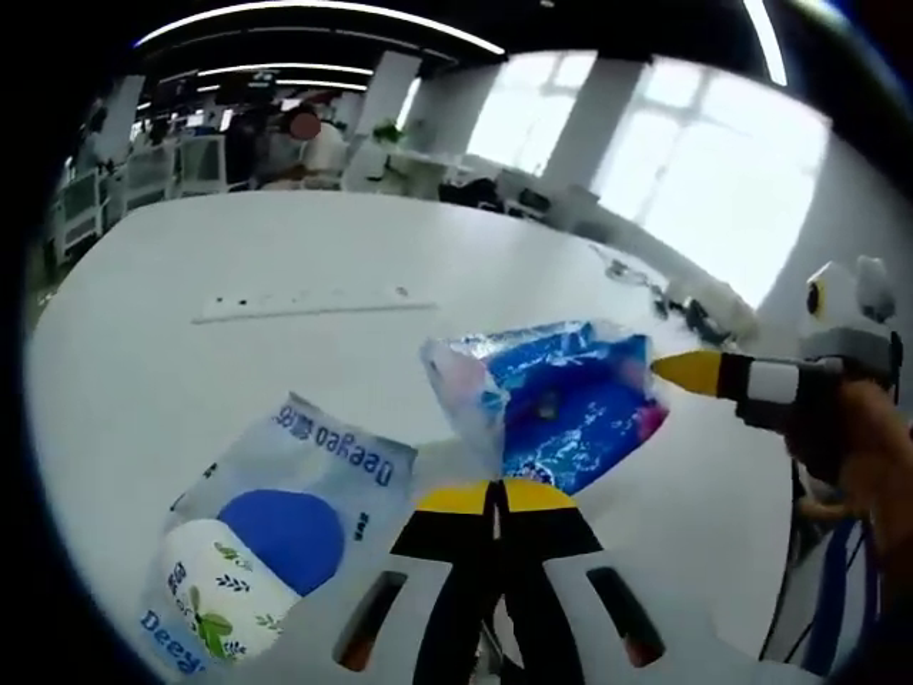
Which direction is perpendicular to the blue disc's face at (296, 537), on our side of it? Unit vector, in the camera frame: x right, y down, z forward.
[0.31, -0.75, -0.58]
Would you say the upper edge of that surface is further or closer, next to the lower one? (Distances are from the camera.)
Further
